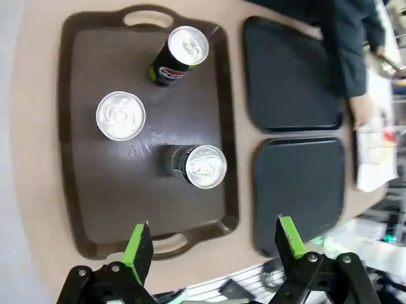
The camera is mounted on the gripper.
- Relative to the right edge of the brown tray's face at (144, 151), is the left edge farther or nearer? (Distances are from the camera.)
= nearer
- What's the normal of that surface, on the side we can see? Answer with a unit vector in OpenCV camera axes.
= (0.42, 0.04, -0.91)
